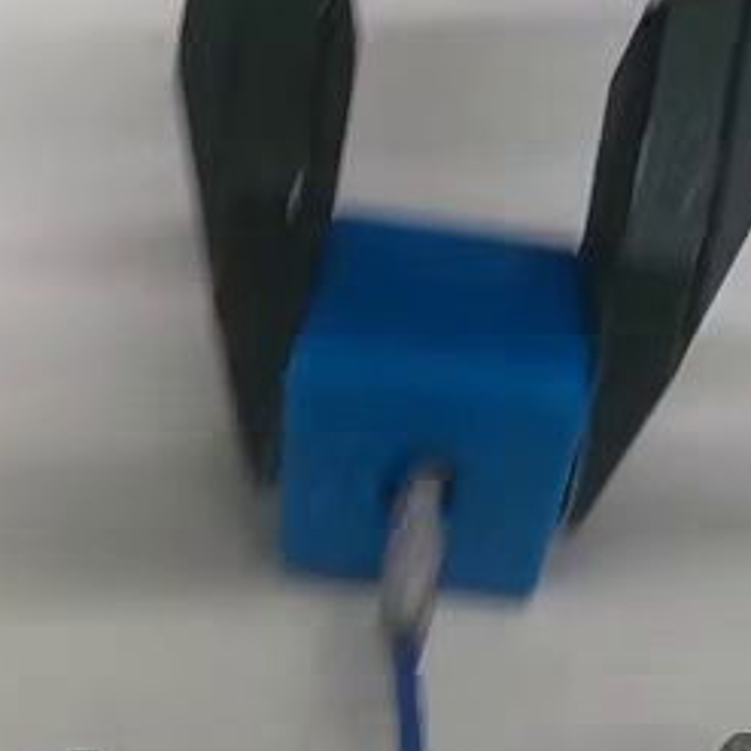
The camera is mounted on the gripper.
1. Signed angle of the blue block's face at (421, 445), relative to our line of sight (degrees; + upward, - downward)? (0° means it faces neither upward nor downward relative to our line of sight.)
-31
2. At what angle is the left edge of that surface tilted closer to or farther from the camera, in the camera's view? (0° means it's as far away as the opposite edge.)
Farther by 5 degrees
